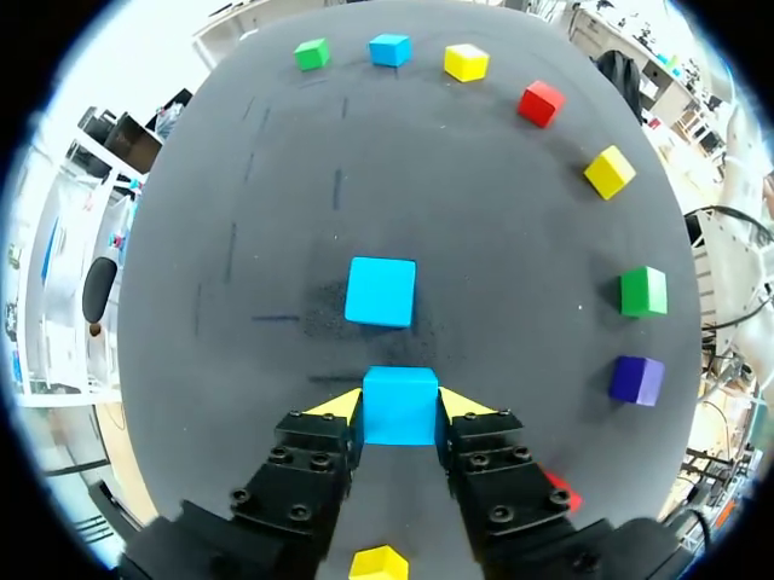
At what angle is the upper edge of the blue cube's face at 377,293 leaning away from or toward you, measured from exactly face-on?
10° away
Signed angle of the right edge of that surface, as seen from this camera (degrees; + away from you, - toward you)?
-7
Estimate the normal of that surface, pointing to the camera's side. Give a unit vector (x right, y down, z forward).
x=-0.08, y=-0.18, z=-0.98
